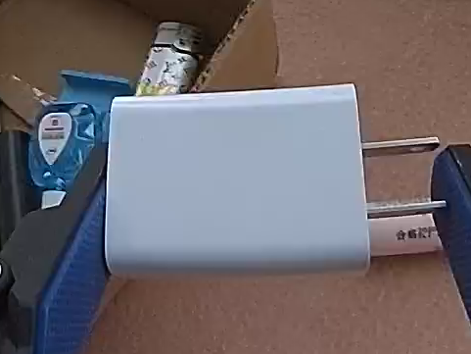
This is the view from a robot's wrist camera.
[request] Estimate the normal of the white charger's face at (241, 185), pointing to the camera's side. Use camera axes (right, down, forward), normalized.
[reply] x=-0.10, y=-0.22, z=-0.97
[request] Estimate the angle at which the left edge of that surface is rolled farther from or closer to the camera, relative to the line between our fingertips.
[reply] farther by 2°
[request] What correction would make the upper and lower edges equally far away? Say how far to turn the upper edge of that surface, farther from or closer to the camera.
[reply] turn it closer to the camera by 12°
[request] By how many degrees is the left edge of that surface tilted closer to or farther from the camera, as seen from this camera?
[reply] farther by 5°
